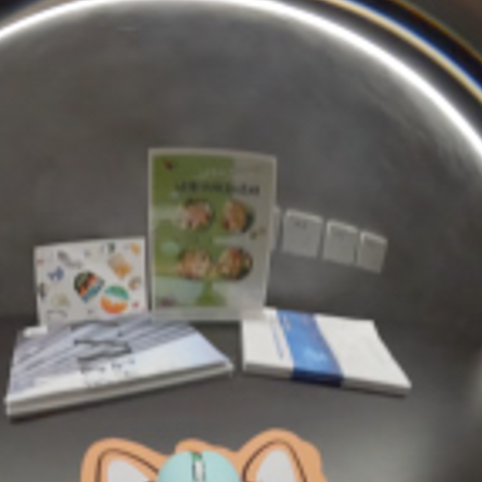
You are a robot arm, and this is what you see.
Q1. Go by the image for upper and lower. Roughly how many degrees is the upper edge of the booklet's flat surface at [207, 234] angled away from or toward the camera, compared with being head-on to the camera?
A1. toward by 6 deg

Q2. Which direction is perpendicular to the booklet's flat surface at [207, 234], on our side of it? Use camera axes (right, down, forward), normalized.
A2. (0.24, 0.14, -0.96)

